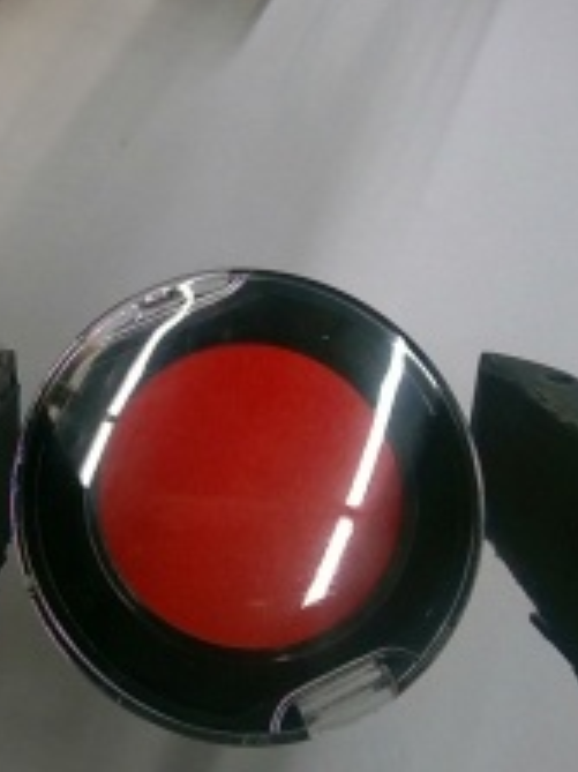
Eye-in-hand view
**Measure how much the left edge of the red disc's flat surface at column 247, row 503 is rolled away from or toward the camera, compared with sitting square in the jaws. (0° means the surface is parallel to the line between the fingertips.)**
away from the camera by 1°

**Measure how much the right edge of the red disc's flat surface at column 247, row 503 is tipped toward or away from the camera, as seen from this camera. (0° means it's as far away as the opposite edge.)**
away from the camera by 4°

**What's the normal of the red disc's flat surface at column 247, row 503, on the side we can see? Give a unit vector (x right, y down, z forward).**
x=0.13, y=-0.26, z=-0.96

